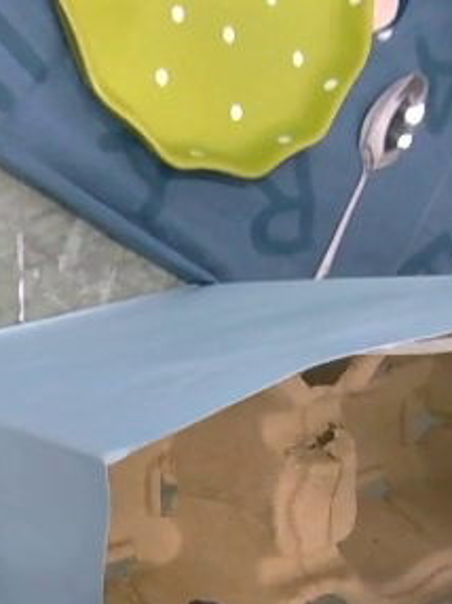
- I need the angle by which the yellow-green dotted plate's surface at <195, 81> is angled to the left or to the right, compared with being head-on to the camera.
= To the right by 36 deg
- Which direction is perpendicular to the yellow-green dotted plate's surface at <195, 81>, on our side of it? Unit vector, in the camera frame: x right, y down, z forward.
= (0.60, -0.04, -0.80)
